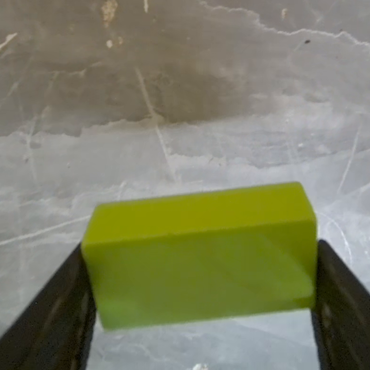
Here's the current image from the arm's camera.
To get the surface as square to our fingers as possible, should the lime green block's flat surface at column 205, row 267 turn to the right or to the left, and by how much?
turn it right by 1 degree
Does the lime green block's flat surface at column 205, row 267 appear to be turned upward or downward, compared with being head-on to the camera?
down
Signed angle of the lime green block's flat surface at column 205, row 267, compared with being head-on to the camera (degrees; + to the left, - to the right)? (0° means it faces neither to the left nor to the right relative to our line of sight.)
0
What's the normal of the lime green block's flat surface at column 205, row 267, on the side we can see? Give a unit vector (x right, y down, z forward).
x=-0.06, y=0.55, z=-0.83
